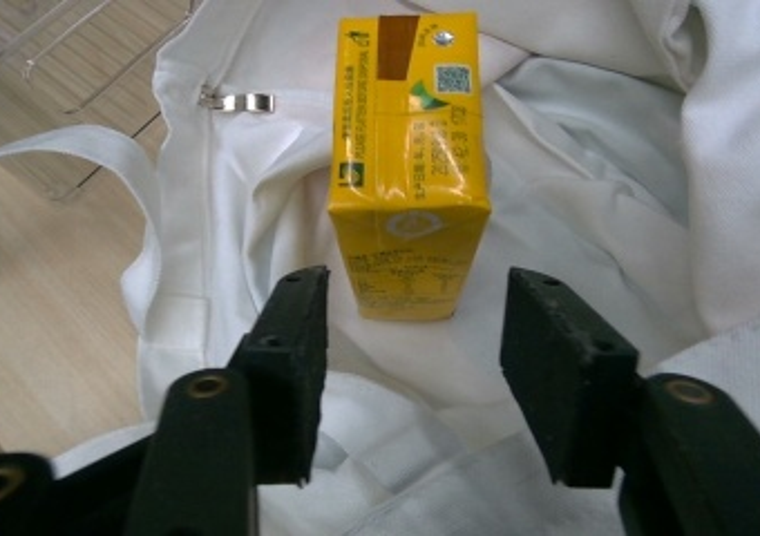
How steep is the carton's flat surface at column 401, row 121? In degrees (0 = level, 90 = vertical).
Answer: 2 degrees
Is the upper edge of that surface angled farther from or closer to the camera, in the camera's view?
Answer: Farther
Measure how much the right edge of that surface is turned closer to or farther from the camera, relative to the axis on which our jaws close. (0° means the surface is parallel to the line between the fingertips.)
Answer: 4 degrees closer
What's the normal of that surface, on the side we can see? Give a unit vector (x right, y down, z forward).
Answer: [-0.04, -0.33, -0.94]
